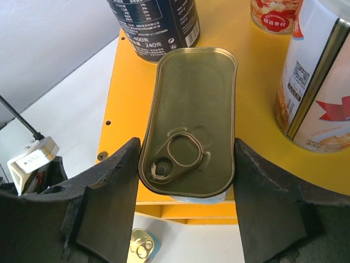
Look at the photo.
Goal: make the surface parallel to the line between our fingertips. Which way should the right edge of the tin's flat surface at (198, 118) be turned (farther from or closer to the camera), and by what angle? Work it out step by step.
Normal (right, down, forward): [-0.16, -0.38, -0.91]
Line between the fingertips: [1.00, 0.00, -0.05]
Result: turn it farther from the camera by 6 degrees
